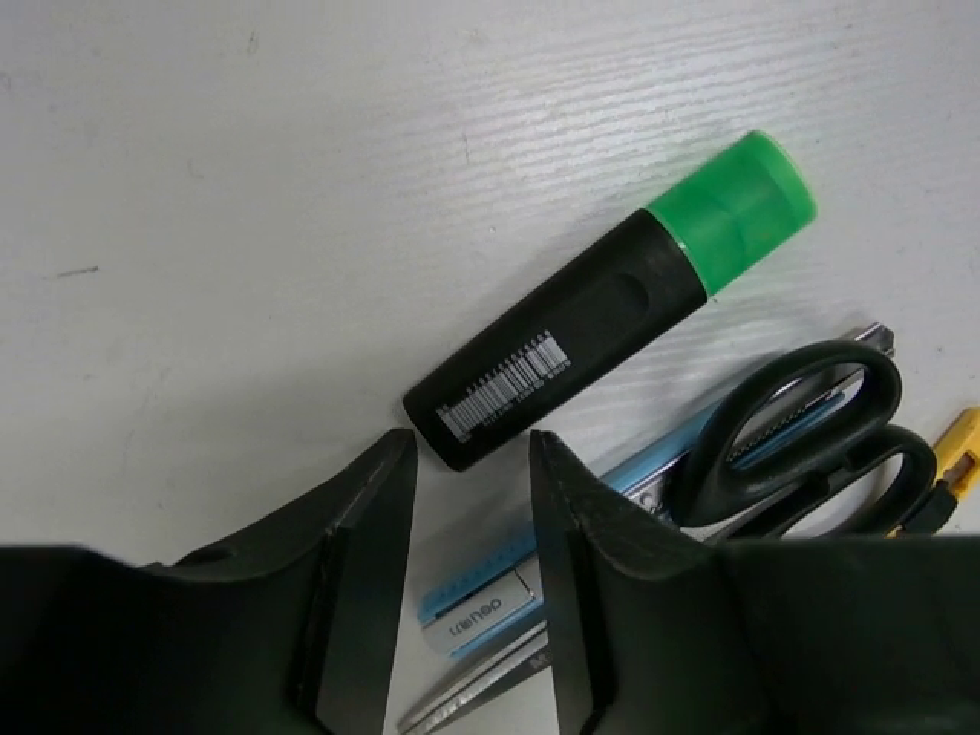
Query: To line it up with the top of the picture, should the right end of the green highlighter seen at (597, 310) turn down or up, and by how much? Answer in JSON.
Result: {"turn": "down", "degrees": 37}
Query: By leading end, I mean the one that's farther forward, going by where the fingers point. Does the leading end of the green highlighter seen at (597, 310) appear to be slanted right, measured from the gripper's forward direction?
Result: yes
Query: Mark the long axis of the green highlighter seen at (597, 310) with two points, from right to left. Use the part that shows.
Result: (792, 162) and (426, 440)
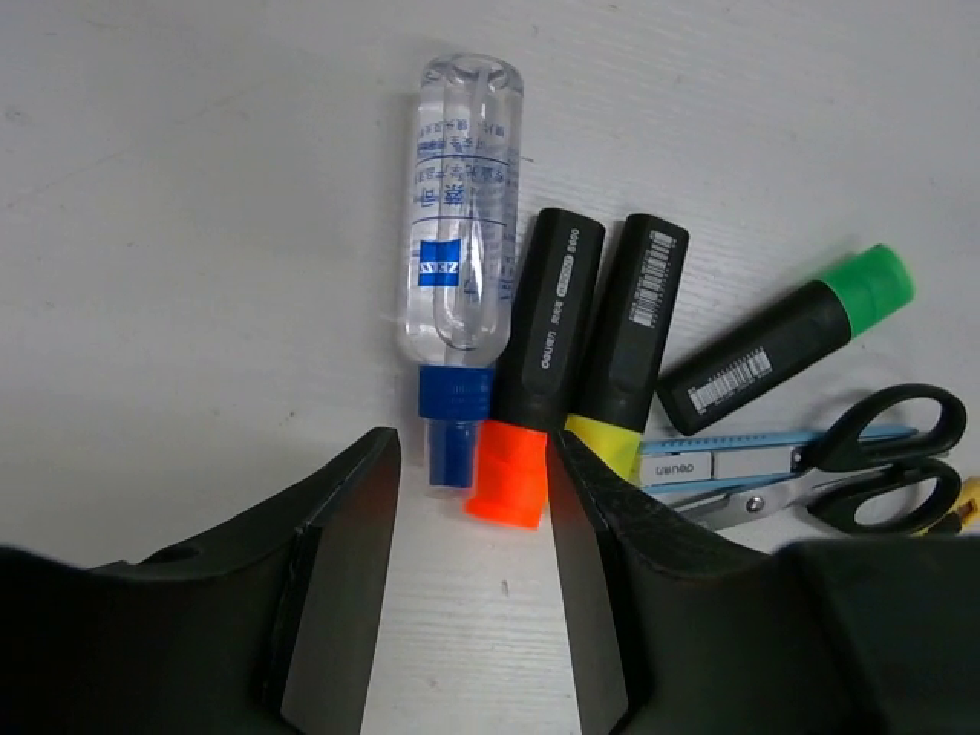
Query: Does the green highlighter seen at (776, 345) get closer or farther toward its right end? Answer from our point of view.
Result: farther
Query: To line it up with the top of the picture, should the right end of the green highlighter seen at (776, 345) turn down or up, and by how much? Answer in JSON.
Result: {"turn": "down", "degrees": 32}
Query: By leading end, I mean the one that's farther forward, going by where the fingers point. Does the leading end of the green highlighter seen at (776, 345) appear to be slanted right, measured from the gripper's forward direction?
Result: yes
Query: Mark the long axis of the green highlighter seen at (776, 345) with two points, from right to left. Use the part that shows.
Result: (905, 264) and (666, 413)
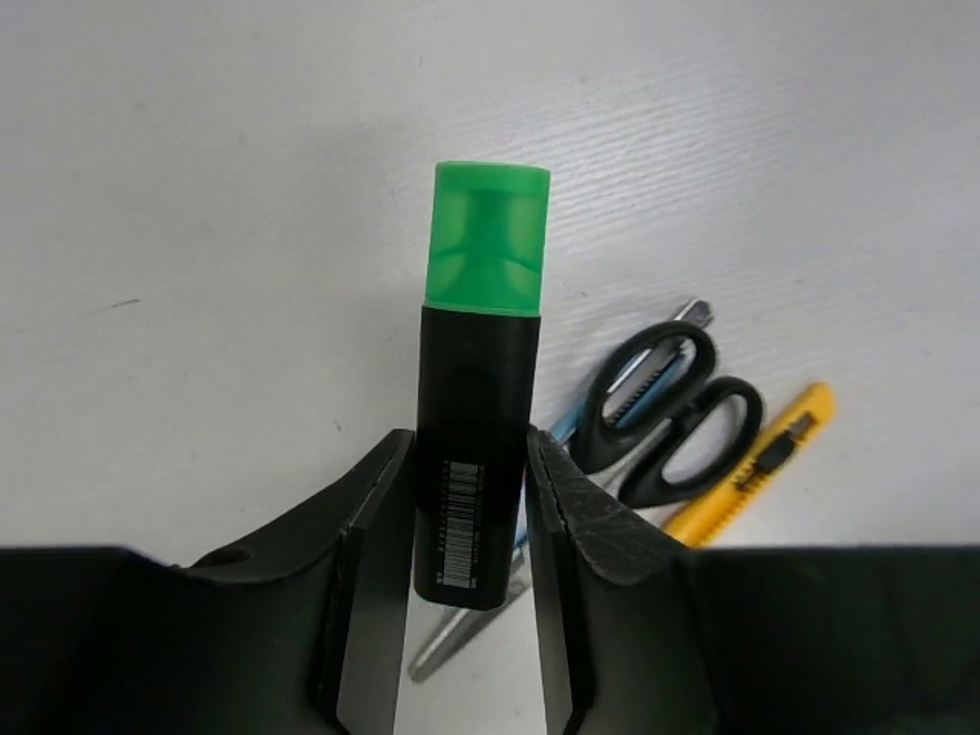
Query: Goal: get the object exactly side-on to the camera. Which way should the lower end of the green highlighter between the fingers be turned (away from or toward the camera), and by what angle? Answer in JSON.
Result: {"turn": "toward", "degrees": 13}
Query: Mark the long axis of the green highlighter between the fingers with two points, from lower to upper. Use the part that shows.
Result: (462, 607) and (491, 163)
